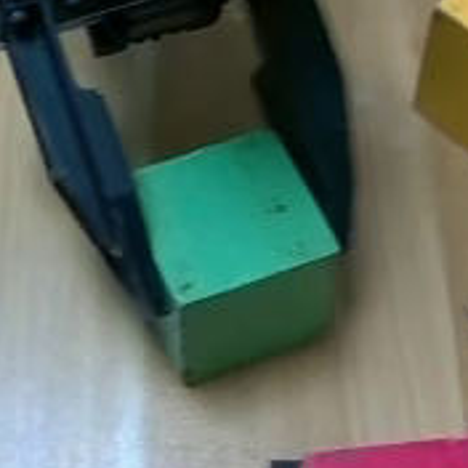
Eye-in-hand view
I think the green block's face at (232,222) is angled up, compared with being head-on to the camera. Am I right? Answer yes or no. yes
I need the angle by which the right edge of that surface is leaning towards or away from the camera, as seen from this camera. 5° away from the camera
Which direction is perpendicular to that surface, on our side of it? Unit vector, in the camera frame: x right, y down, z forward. [0.07, -0.58, -0.81]
